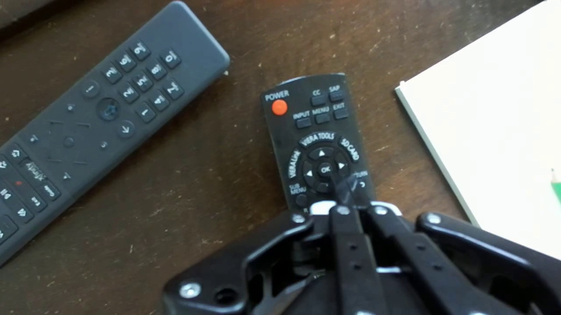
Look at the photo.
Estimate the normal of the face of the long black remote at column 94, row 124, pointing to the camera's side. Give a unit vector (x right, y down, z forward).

x=0.02, y=0.01, z=-1.00

